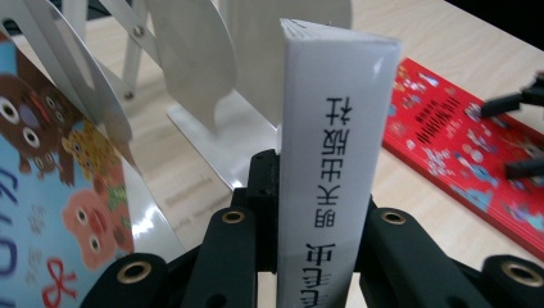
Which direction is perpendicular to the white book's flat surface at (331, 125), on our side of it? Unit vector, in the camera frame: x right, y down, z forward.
x=0.01, y=0.46, z=-0.89

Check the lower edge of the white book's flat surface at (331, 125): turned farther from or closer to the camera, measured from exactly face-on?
Farther

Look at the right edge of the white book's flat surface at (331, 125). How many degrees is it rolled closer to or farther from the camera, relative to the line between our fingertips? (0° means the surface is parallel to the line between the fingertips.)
1° farther

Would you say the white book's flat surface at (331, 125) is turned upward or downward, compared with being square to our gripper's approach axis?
Down

